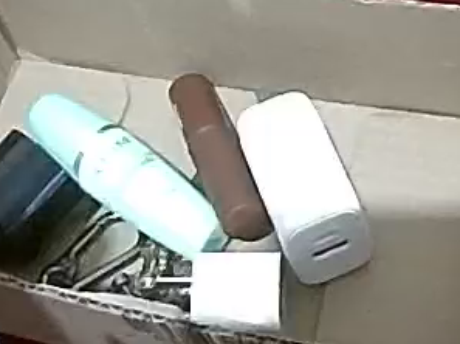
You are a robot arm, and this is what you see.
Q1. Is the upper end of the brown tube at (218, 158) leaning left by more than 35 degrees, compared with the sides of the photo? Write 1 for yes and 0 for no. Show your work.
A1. Ends: upper (186, 74); lower (252, 242)
Result: 0

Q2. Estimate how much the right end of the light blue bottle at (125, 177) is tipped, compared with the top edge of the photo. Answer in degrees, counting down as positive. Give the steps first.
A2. Ends: right (221, 247); left (31, 104)
Result: 37

